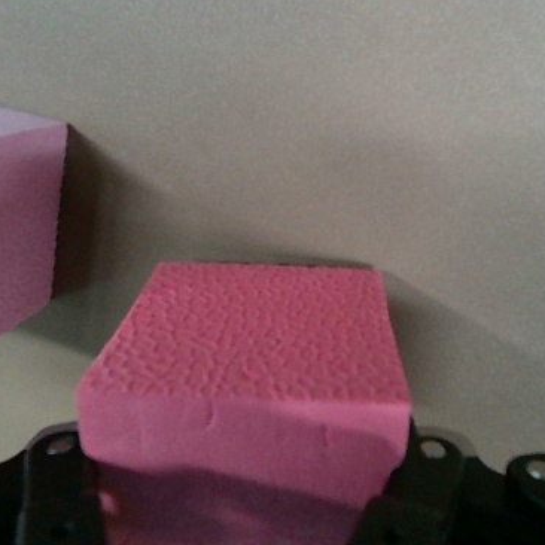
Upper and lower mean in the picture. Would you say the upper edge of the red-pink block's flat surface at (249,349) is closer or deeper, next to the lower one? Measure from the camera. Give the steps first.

Normal (right, down, forward): [0.02, -0.91, -0.42]
Result: Deeper.

